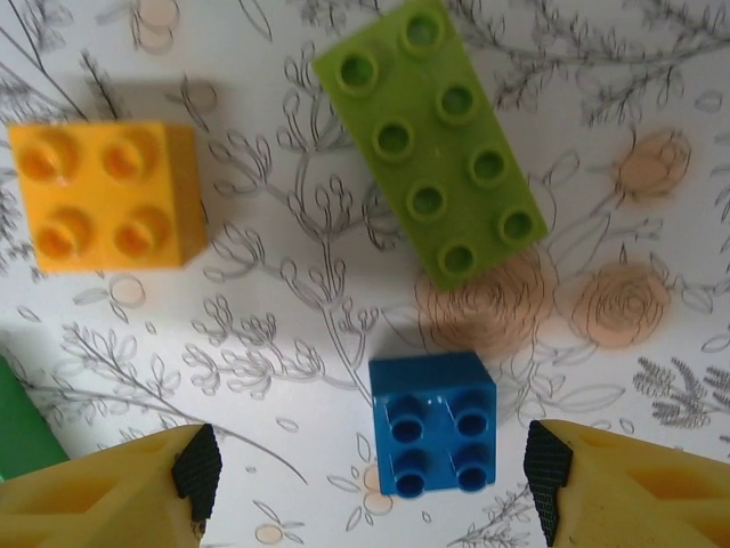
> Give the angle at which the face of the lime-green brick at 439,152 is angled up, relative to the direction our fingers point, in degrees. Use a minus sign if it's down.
8
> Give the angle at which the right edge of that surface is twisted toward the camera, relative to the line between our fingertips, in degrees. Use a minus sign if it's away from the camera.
0
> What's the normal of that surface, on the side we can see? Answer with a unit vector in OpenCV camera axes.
(0.00, 0.29, -0.96)
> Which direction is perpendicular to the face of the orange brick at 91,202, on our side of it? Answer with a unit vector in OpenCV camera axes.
(0.03, 0.27, -0.96)
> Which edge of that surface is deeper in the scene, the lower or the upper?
the lower edge
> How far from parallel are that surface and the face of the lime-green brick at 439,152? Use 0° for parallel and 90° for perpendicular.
2°
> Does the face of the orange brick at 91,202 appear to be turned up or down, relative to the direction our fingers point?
up
